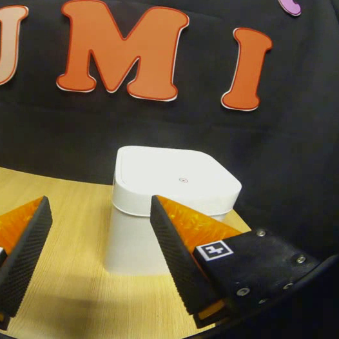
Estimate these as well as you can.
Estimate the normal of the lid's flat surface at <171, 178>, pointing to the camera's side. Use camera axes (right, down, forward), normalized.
x=0.18, y=-0.88, z=-0.44

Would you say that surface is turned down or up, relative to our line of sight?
up

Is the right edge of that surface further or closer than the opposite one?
further

